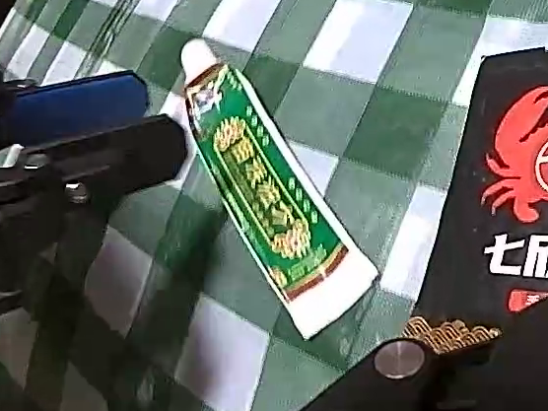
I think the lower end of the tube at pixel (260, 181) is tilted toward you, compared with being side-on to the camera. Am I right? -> Yes
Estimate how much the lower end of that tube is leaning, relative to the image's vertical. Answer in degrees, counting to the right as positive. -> 30
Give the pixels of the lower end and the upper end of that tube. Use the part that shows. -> (348, 312) and (188, 40)
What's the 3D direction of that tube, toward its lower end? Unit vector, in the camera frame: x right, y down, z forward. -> x=0.46, y=0.72, z=-0.52
